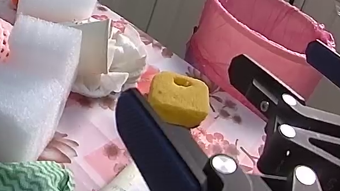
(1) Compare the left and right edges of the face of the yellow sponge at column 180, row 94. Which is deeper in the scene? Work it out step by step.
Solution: Normal (right, down, forward): x=0.35, y=-0.69, z=-0.63
Result: The right edge
